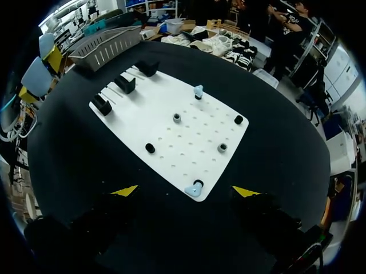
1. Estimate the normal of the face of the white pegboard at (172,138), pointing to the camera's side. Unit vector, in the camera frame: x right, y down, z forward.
(0.01, -0.39, -0.92)
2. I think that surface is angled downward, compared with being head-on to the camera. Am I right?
No
